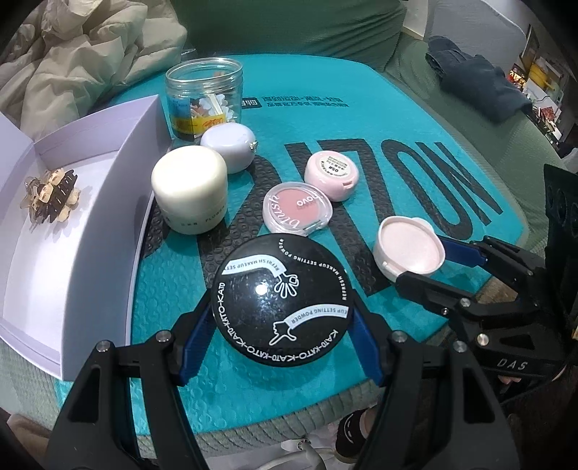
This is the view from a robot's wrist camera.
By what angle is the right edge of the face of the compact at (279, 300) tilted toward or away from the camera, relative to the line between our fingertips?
5 deg away
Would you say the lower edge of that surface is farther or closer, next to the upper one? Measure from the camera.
closer
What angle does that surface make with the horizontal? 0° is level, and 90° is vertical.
3 deg
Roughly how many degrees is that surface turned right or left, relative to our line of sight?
5 deg right
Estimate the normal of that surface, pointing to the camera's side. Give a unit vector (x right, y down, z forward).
[0.13, -0.54, -0.83]
